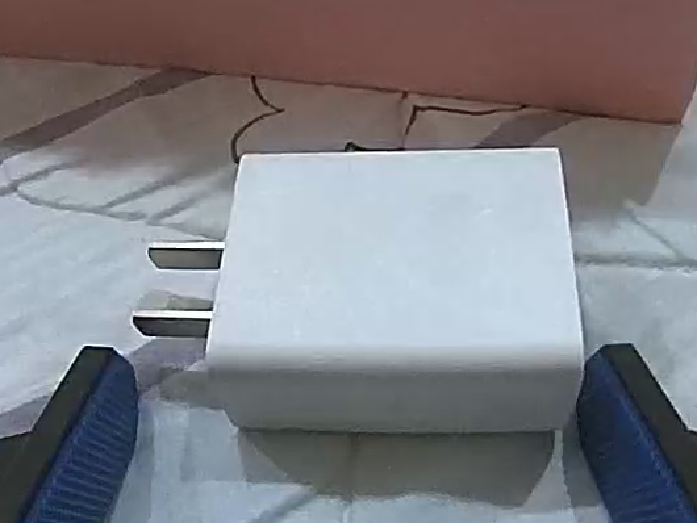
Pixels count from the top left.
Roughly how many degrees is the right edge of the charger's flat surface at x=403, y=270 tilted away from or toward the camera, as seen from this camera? Toward by 2 deg
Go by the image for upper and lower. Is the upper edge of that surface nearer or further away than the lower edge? Further away
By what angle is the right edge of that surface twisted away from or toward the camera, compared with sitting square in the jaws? Toward by 5 deg
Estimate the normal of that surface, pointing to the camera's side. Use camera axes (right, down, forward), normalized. (-0.09, -0.57, -0.82)
